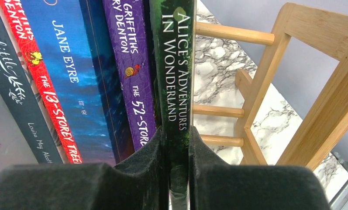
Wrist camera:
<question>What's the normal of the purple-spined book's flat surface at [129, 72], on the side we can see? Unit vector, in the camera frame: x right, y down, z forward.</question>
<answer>[-0.15, 0.55, -0.82]</answer>
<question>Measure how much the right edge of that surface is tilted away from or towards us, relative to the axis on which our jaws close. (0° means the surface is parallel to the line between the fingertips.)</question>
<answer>towards by 5 degrees</answer>
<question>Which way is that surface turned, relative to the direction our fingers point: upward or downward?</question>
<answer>up</answer>
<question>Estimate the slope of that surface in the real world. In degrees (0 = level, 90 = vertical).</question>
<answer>46 degrees</answer>
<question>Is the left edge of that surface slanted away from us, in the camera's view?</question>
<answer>yes</answer>
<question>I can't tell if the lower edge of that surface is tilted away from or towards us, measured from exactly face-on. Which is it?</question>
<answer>away</answer>
